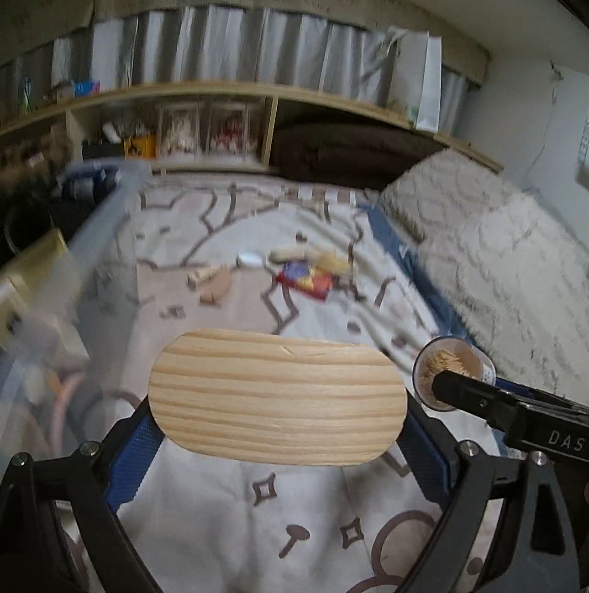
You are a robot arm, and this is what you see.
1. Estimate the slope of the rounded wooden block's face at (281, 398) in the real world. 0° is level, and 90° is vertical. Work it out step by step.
Normal (right, down, forward): x=0.07, y=-0.23, z=-0.97
Up: x=0.19, y=-0.74, z=-0.65
Result: 36°.
